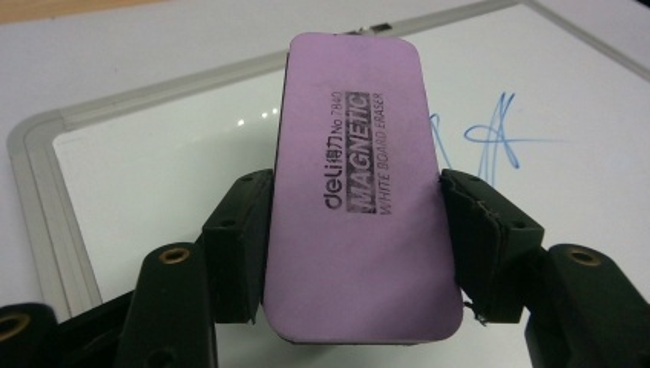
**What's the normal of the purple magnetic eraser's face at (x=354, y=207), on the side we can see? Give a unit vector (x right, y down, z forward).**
x=0.09, y=-0.42, z=-0.90

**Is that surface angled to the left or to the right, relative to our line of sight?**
to the right

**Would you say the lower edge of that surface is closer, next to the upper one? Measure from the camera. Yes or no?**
yes

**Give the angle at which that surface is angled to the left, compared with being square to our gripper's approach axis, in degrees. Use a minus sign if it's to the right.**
-7

